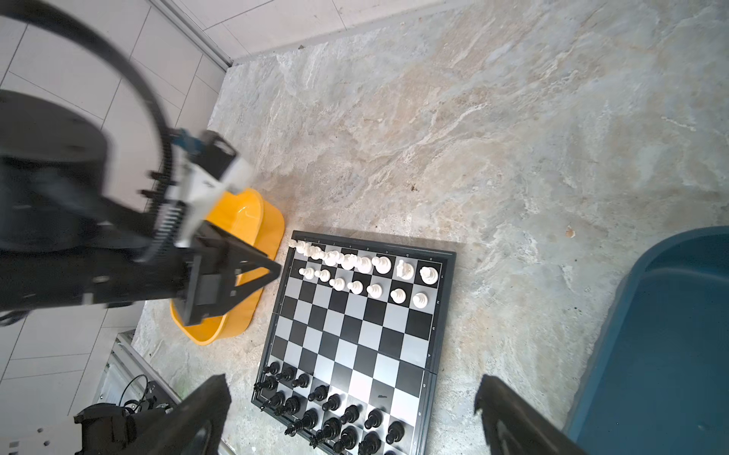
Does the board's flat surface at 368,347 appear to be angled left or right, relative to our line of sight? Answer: left
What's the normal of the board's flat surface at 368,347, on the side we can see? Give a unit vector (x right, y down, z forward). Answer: x=-0.43, y=-0.28, z=-0.86
